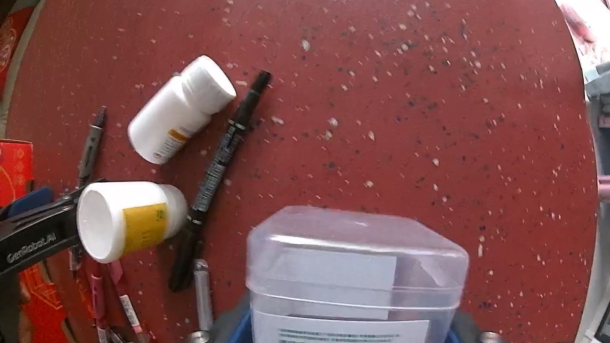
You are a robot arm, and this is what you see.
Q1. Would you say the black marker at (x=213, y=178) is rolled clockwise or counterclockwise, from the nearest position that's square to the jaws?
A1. clockwise

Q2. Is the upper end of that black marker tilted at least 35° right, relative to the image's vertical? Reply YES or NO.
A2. NO

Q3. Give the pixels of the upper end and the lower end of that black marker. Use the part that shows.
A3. (x=268, y=72) and (x=175, y=291)

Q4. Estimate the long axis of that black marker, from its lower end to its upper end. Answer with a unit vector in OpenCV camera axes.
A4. (0.45, -0.89, -0.01)

